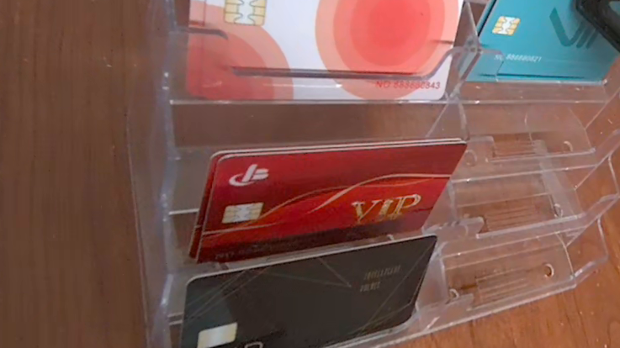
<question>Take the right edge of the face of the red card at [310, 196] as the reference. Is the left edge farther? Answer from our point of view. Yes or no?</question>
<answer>no</answer>
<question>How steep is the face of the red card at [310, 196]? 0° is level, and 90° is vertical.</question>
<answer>74°</answer>
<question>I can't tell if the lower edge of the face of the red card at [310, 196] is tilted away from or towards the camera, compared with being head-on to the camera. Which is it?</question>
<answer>away</answer>
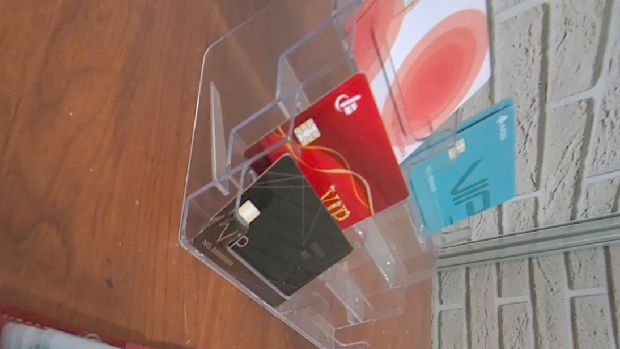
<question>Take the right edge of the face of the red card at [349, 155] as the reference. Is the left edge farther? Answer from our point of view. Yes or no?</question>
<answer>no</answer>
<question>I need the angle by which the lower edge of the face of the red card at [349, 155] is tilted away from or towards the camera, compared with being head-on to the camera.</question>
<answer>46° away</answer>
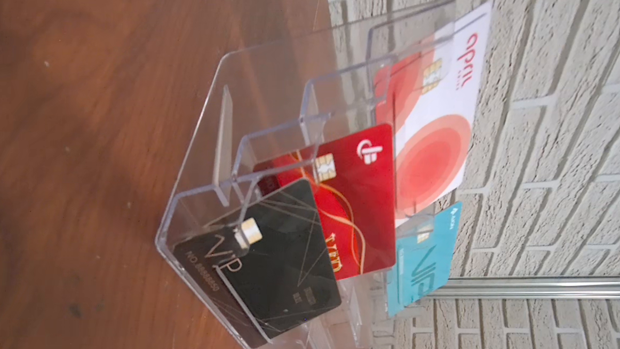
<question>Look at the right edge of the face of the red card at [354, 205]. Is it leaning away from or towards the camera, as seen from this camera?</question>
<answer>away</answer>
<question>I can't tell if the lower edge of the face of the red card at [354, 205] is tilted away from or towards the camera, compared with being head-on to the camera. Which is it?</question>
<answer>away</answer>
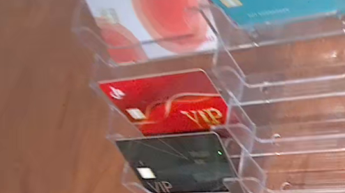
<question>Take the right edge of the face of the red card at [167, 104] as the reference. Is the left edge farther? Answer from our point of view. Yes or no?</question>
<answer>yes</answer>
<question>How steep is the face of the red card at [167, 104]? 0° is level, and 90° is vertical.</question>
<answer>76°</answer>
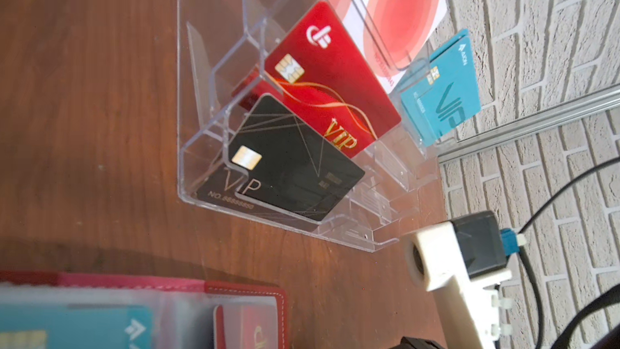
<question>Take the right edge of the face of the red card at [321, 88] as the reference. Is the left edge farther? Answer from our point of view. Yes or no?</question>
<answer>no</answer>
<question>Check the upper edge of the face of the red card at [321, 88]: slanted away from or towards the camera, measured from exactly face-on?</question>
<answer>towards</answer>
